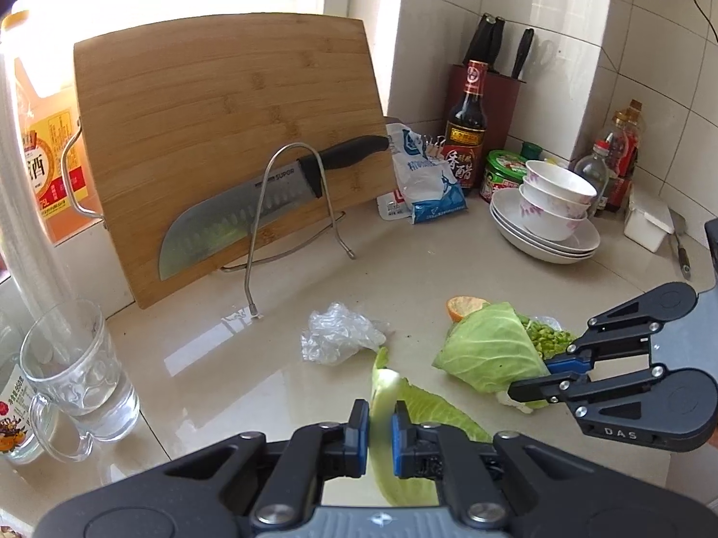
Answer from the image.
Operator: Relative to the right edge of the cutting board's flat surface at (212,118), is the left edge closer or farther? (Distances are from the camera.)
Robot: closer
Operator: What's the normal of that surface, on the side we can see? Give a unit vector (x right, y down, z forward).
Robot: (0.71, 0.08, -0.70)
